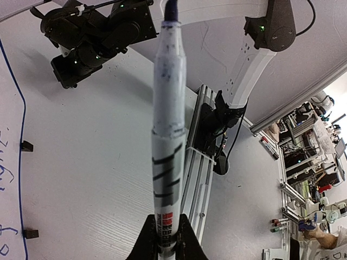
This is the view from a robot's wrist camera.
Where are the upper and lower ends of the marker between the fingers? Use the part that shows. column 171, row 0 and column 165, row 259
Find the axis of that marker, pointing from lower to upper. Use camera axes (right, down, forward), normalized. (0.03, -0.95, -0.30)
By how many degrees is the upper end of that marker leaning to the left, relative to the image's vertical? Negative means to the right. -1
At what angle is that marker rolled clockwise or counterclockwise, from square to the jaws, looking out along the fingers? 2 deg CW
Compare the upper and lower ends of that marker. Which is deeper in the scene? lower
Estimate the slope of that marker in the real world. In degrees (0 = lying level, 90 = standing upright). 43 deg
